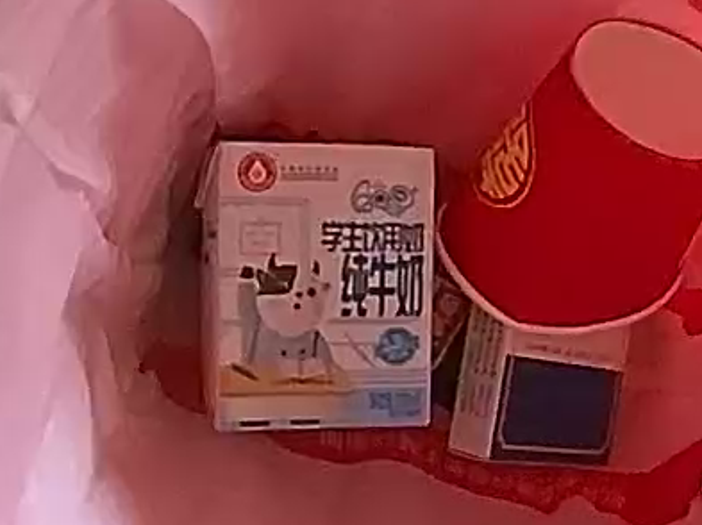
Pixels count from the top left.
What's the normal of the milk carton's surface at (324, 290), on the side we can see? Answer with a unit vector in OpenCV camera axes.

(0.19, 0.06, -0.98)

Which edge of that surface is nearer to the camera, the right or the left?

Left.

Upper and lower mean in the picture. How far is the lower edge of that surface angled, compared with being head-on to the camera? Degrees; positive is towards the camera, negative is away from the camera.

-5

